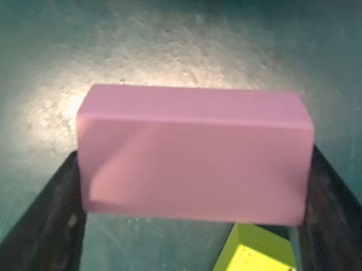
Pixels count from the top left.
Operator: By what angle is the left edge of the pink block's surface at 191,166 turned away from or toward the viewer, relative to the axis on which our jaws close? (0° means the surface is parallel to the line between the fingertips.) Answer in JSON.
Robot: {"direction": "away", "degrees": 2}
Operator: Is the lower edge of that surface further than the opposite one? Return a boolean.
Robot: true
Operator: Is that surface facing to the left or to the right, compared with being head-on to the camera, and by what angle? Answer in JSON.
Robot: {"direction": "none", "degrees": 0}
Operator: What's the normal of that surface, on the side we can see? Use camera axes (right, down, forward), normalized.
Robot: [-0.03, 0.63, -0.78]
